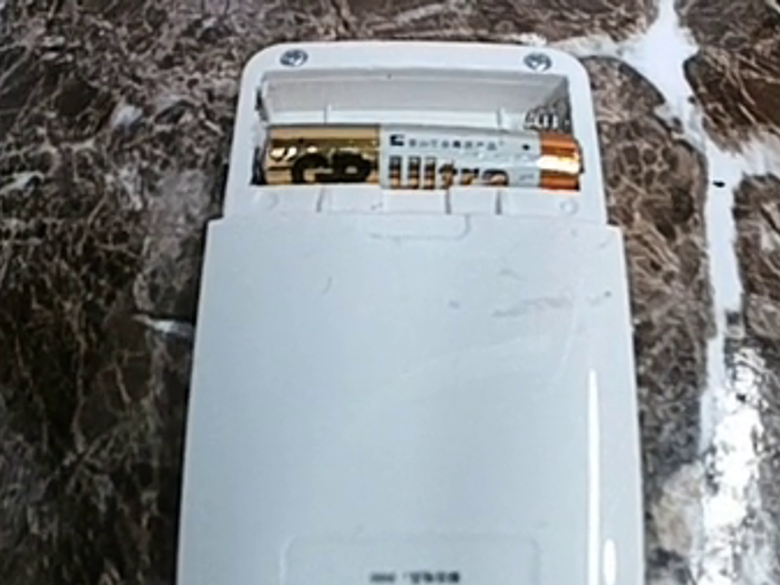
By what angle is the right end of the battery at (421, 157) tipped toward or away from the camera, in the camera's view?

0°

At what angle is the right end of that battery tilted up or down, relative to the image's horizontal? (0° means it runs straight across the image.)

Down by 1°

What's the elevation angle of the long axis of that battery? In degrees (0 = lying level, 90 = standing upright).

1°

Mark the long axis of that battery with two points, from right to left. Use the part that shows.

(582, 165) and (259, 160)

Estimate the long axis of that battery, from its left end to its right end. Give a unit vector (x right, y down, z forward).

[1.00, 0.01, -0.04]

